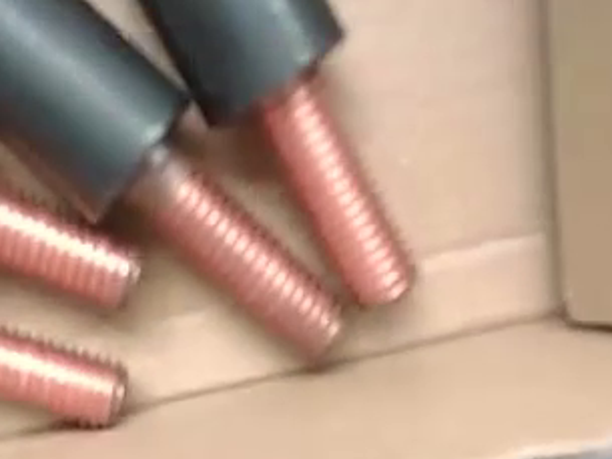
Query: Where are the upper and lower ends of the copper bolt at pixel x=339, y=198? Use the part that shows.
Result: x=282, y=90 and x=392, y=301
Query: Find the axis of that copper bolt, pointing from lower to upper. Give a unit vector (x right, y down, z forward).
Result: (-0.49, -0.85, -0.17)
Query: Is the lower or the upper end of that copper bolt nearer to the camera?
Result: upper
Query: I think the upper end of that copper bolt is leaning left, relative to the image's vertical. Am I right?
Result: yes
